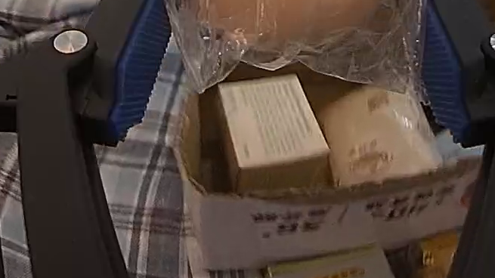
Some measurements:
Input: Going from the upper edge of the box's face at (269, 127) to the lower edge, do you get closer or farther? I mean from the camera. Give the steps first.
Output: Normal (right, down, forward): [0.05, -0.54, -0.84]
Result: Closer
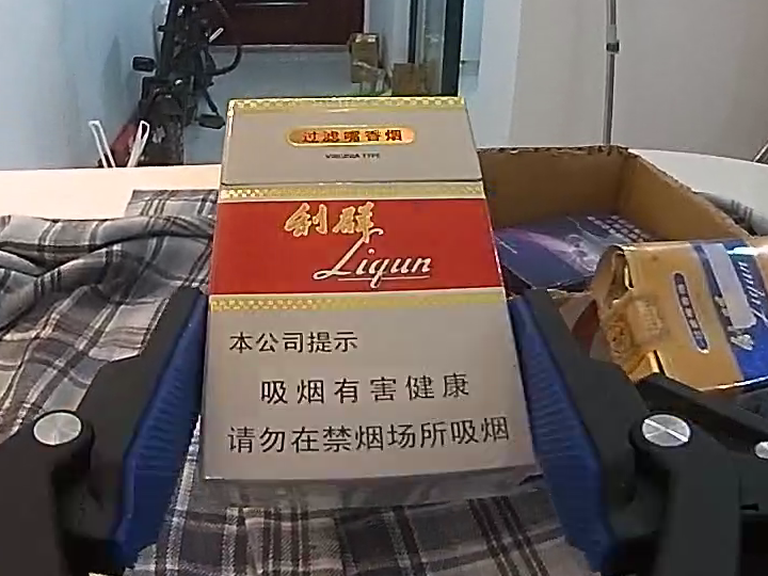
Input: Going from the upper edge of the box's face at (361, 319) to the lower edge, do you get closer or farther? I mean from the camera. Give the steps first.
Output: Normal (right, down, forward): [0.09, -0.48, -0.87]
Result: Closer
